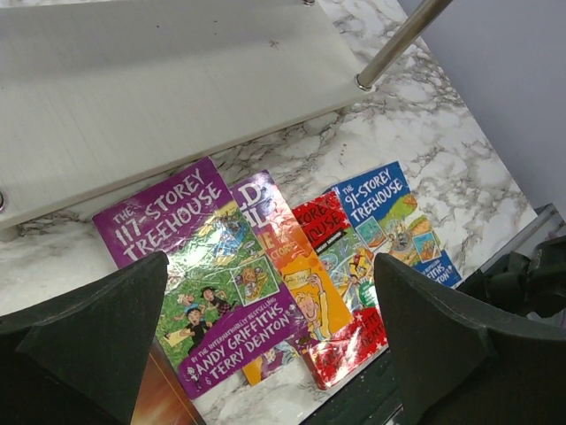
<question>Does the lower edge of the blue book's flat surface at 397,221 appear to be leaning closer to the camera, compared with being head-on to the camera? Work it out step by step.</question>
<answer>Normal (right, down, forward): [0.37, -0.33, -0.87]
Result: yes</answer>
